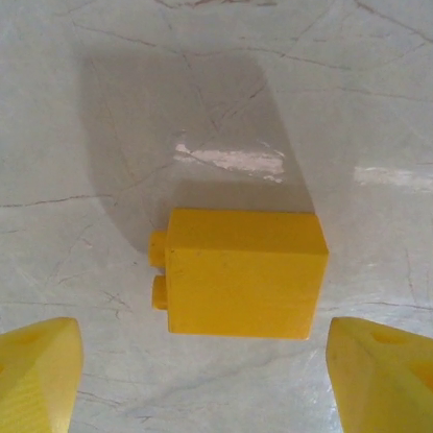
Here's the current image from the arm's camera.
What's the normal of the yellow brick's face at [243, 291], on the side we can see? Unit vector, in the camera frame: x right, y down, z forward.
[-0.02, 0.57, -0.82]

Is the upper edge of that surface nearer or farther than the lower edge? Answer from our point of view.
nearer

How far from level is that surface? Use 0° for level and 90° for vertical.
2 degrees

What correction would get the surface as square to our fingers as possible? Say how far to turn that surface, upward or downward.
turn it 4 degrees up

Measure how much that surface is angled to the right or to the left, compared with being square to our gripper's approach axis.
3 degrees left

